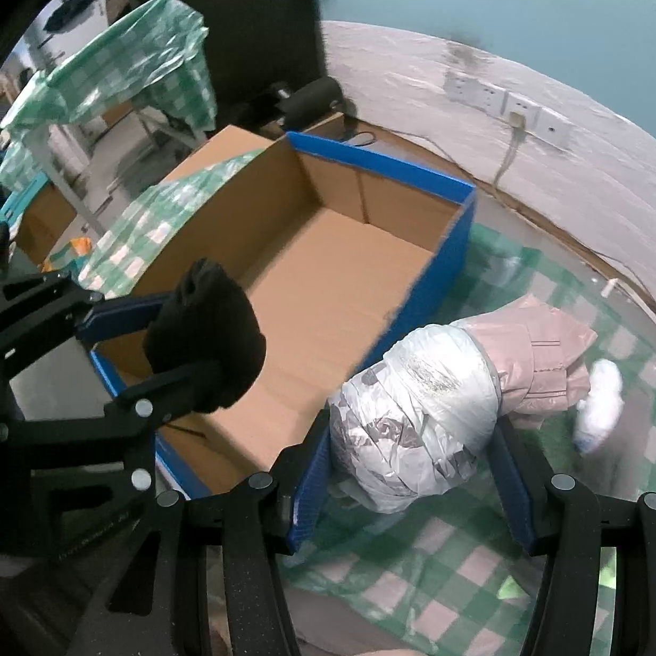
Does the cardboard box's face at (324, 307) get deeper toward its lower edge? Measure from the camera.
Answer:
No
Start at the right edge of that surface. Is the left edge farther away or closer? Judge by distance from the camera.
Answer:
Farther away
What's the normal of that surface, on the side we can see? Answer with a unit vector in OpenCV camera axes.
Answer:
x=-0.24, y=-0.40, z=-0.89
